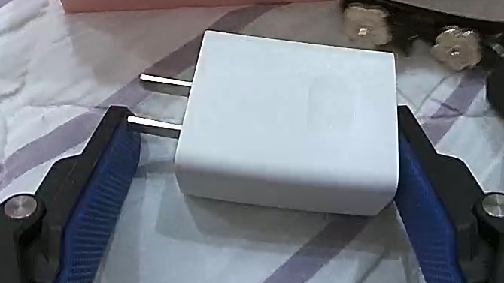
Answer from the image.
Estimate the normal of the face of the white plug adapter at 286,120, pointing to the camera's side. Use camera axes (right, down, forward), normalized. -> x=0.03, y=-0.37, z=-0.93
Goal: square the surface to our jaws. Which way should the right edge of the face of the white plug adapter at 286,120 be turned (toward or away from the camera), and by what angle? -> turn it toward the camera by 1°
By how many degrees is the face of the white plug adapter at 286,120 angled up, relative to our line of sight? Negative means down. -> 24
